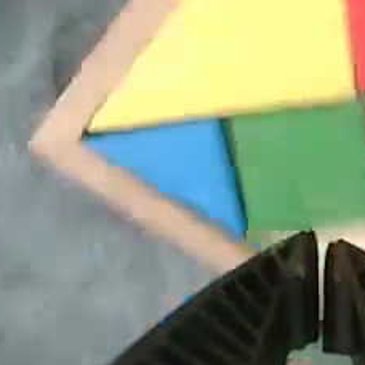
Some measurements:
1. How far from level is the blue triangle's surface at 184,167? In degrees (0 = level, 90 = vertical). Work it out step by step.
Normal (right, down, forward): x=-0.19, y=0.31, z=-0.93
Up: x=-0.16, y=0.28, z=-0.95
Result: 3 degrees
